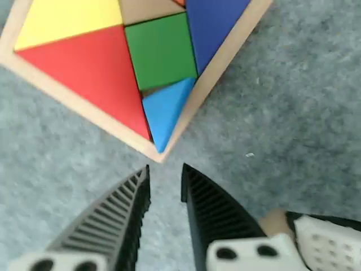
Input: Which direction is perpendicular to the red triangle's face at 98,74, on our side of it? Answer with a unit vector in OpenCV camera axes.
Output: [-0.09, 0.27, -0.96]
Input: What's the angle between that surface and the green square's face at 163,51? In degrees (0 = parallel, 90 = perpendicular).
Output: 2°
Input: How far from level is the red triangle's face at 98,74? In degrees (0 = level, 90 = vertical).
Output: 1°
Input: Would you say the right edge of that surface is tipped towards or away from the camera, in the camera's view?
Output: towards
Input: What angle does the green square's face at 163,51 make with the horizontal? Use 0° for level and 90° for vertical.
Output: 3°
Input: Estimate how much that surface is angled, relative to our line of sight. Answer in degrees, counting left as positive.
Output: 6
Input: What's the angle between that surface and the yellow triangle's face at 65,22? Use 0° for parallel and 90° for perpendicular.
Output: 3°
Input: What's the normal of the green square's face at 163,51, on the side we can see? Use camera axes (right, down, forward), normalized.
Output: [-0.05, 0.25, -0.97]
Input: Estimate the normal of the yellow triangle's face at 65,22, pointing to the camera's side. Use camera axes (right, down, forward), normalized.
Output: [-0.10, 0.25, -0.96]
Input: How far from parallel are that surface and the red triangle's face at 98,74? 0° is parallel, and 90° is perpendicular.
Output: 1°
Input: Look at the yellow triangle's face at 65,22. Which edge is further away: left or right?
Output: the left edge
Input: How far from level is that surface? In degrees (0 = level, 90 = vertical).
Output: 1°
